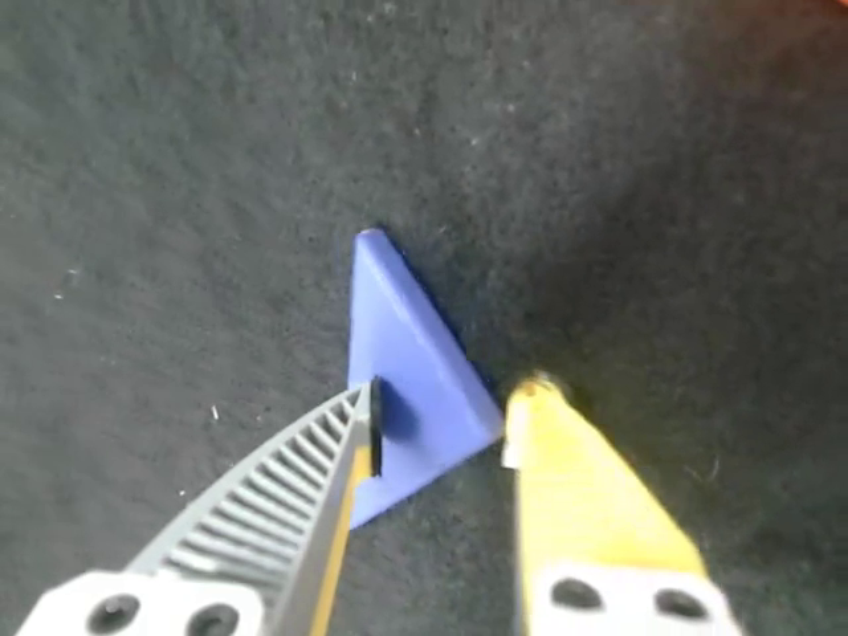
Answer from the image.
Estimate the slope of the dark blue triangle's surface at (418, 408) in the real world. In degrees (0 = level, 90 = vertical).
13°.

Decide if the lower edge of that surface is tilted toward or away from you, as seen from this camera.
Away from me.

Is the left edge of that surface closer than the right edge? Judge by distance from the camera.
No.

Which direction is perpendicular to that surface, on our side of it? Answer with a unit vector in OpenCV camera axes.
x=-0.44, y=0.27, z=-0.86

